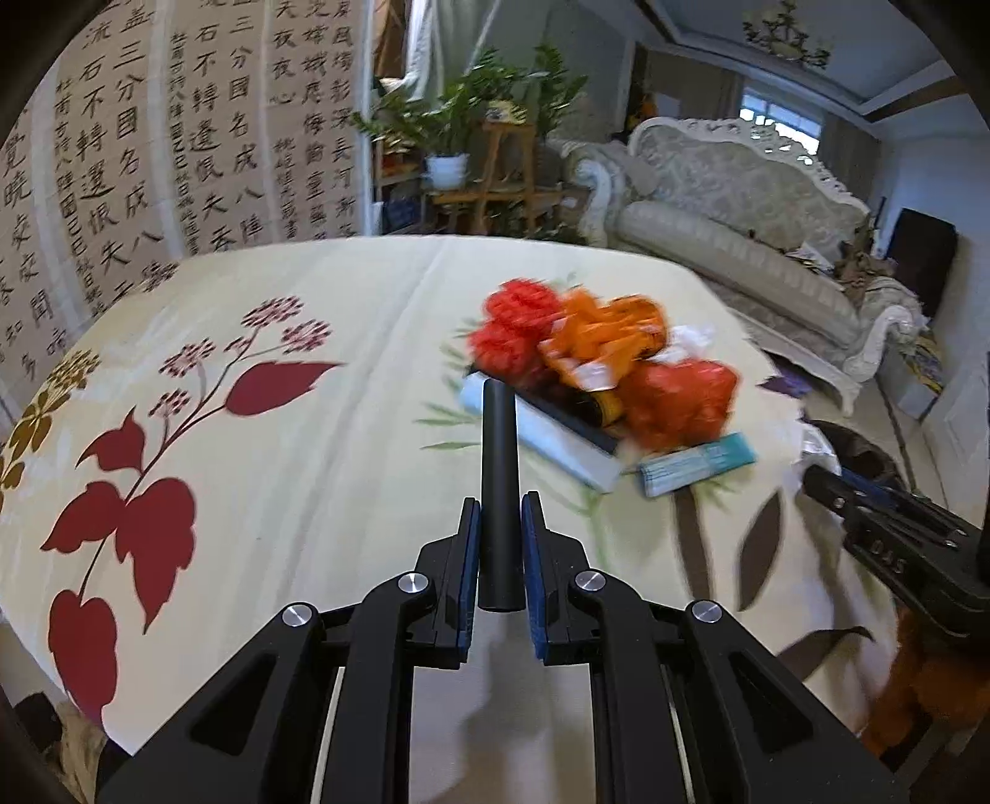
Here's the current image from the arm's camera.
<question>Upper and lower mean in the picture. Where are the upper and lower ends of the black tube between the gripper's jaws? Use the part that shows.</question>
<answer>column 498, row 379 and column 501, row 612</answer>
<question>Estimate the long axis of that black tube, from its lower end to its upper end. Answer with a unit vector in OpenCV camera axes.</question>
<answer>[0.00, -0.75, 0.66]</answer>
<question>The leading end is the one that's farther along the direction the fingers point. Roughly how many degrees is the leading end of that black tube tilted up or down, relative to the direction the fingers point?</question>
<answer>35° up</answer>
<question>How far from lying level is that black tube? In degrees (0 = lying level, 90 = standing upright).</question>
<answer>5°</answer>
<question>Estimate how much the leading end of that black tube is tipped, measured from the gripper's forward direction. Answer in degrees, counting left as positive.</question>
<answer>1</answer>
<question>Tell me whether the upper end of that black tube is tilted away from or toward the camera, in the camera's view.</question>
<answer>away from the camera</answer>
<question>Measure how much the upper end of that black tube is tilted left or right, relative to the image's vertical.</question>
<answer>1° left</answer>
